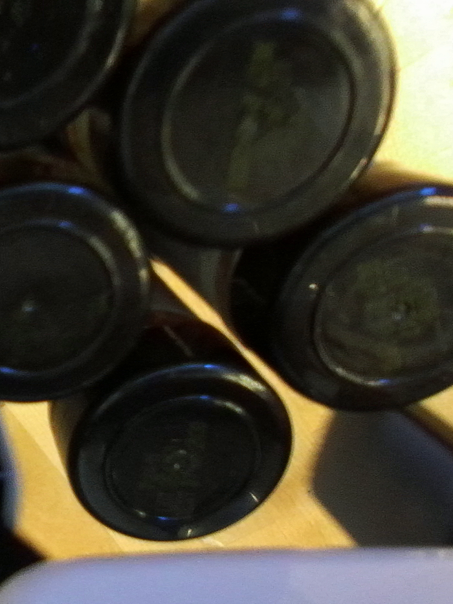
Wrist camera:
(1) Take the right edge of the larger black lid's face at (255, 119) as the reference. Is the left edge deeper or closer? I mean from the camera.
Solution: Closer
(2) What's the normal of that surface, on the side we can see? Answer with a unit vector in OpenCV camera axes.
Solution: x=0.38, y=0.34, z=-0.86
